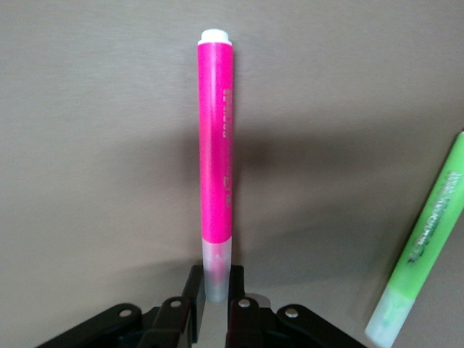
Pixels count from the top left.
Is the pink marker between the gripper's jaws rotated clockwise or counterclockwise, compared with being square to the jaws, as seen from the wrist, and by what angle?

3° CW

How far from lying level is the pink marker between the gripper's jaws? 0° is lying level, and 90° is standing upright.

0°

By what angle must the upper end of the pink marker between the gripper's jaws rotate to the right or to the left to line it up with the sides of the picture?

0°

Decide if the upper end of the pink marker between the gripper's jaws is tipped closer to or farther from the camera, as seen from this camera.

closer

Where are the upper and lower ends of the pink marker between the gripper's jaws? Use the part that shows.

(217,29) and (215,302)

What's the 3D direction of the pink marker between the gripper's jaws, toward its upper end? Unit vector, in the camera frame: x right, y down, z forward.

[0.02, -0.96, -0.29]

